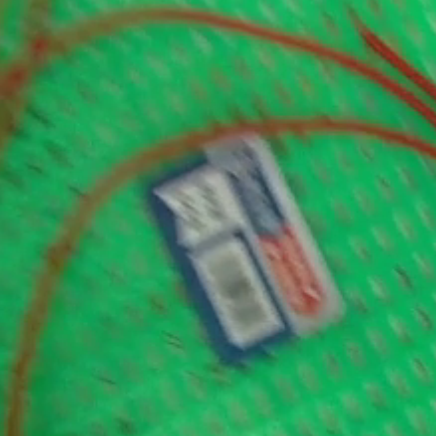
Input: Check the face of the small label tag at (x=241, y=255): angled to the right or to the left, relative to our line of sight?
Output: to the left
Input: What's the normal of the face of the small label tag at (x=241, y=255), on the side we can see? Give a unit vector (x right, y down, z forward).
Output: x=-0.23, y=-0.12, z=-0.96
